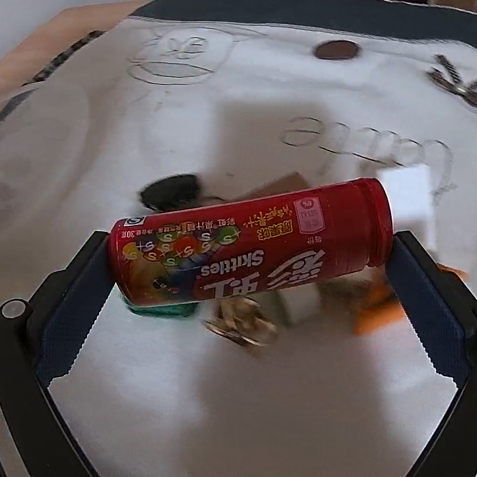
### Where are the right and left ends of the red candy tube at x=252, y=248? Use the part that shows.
x=391, y=214 and x=111, y=269

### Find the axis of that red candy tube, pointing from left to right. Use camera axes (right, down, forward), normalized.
x=0.98, y=-0.19, z=-0.04

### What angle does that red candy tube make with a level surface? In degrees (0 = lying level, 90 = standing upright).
4°.

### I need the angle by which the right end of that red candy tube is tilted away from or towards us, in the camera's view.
1° towards.

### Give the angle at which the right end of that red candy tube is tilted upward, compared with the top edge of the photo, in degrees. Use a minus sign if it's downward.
11

